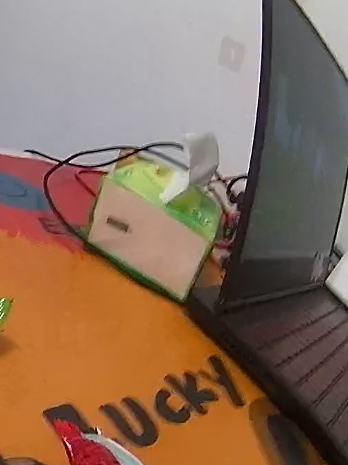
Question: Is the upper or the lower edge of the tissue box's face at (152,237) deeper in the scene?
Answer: the lower edge

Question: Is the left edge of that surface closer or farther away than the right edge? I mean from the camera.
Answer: farther away

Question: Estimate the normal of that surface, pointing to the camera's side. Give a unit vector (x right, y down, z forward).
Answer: (-0.16, 0.19, -0.97)

